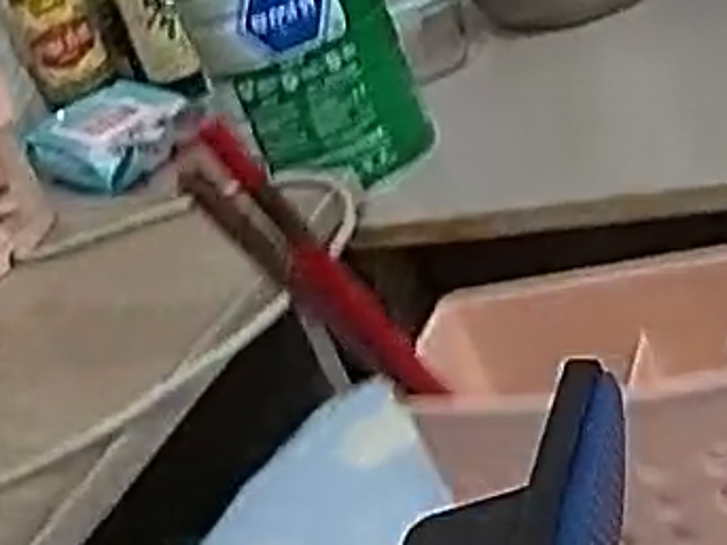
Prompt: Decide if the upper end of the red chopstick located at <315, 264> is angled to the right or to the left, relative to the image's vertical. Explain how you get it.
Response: Ends: upper <204, 118>; lower <431, 407>
Result: To the left.

